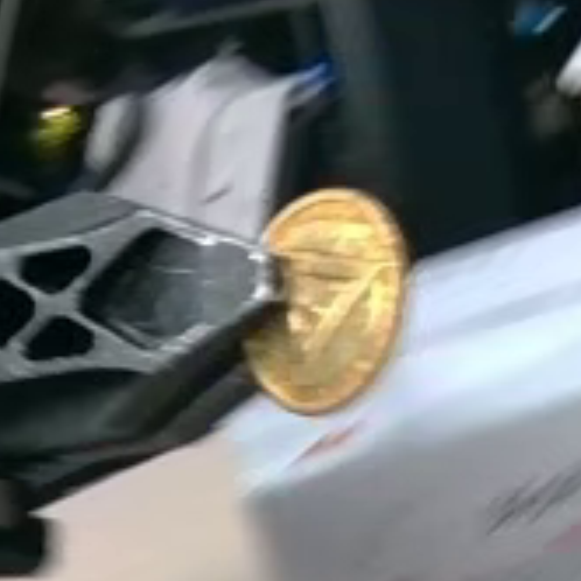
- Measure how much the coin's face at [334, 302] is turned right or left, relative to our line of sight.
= 21 degrees left.
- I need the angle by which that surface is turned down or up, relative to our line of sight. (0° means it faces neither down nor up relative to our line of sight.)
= 18 degrees up.
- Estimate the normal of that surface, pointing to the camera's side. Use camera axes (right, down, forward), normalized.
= x=-0.38, y=-0.29, z=-0.88
